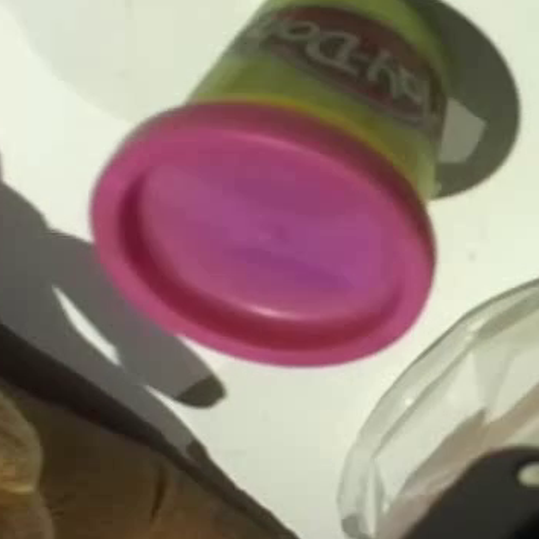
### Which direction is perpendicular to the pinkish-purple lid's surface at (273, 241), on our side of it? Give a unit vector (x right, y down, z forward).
(-0.29, 0.68, -0.68)

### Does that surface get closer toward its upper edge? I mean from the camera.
yes

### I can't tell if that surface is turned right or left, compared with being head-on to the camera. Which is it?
left

